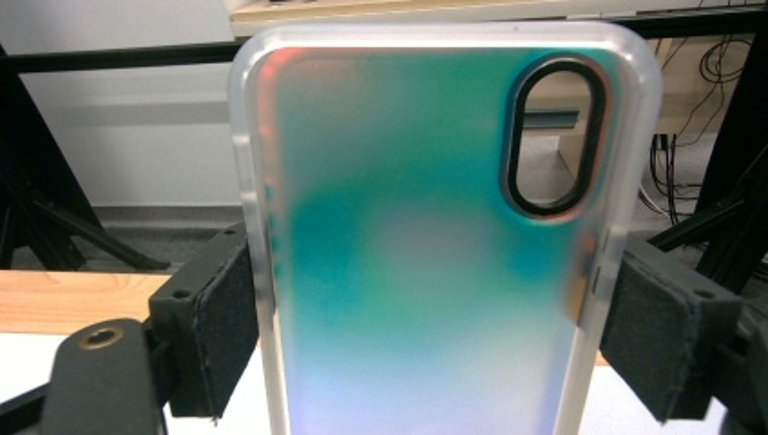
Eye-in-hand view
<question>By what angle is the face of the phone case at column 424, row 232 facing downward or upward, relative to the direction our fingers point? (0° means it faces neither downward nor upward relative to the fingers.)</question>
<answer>downward by 4 degrees</answer>
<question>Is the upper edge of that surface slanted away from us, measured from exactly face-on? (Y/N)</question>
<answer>N</answer>
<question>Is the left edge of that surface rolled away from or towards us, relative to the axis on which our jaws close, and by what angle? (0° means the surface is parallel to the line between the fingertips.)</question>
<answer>away from us by 3 degrees</answer>
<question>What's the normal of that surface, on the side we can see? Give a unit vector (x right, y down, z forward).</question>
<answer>(-0.04, 0.36, -0.93)</answer>
